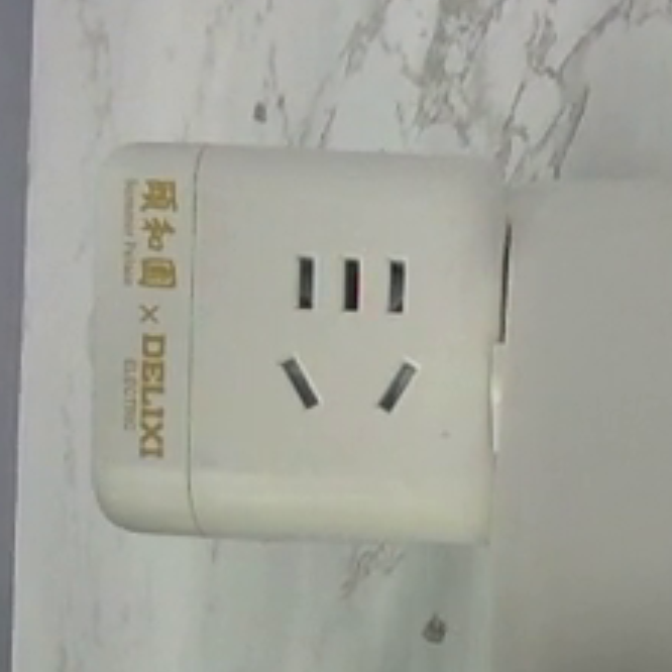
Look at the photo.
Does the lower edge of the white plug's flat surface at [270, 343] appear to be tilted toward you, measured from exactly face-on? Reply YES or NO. YES
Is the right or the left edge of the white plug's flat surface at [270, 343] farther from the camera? Left
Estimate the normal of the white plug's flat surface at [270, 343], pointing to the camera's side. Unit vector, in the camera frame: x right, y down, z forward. x=-0.29, y=-0.18, z=-0.94
